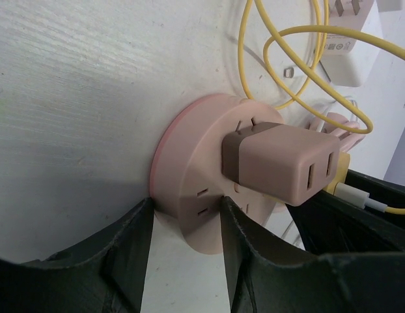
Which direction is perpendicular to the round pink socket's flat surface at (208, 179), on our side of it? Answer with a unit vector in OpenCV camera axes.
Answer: [0.64, 0.32, -0.70]
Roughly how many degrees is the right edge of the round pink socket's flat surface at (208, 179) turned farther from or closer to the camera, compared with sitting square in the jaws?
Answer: farther from the camera by 39 degrees
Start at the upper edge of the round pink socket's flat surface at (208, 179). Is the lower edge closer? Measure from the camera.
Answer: no
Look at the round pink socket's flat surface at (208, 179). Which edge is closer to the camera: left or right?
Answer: the left edge
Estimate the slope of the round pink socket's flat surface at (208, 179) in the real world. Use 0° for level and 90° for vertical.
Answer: 2 degrees
